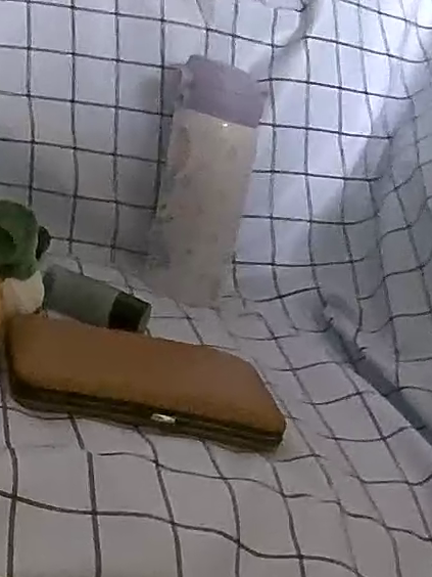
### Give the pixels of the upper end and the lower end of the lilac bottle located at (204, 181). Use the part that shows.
(223, 61) and (179, 302)

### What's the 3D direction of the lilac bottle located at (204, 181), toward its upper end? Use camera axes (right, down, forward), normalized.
x=0.28, y=-0.91, z=-0.30

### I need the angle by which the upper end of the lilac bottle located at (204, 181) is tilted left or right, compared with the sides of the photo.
Right by 10°.

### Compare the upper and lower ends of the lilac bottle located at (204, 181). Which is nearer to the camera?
Upper.

